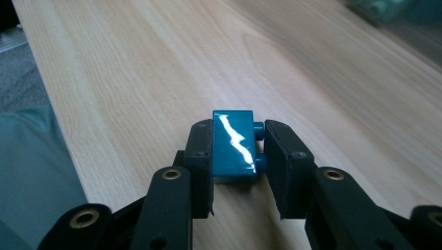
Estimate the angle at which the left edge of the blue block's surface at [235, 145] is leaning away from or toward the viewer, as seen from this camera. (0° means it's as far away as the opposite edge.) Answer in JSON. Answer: {"direction": "toward", "degrees": 3}
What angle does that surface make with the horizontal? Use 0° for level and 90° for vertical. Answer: 5 degrees
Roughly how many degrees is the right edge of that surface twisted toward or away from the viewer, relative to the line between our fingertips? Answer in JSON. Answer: {"direction": "toward", "degrees": 1}
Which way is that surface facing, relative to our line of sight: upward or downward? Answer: up
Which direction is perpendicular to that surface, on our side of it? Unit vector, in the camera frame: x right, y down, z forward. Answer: [0.00, -0.47, -0.88]
